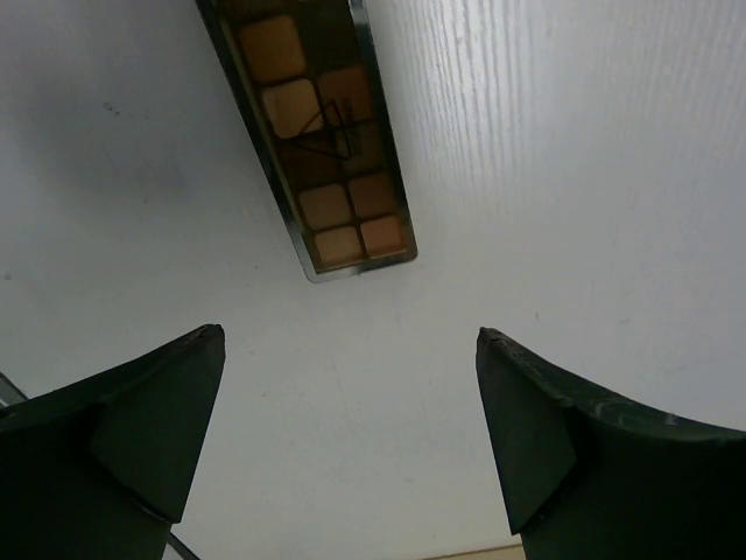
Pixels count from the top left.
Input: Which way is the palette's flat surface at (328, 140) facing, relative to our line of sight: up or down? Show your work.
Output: Normal (right, down, forward): [0.05, 0.59, -0.81]
Result: down
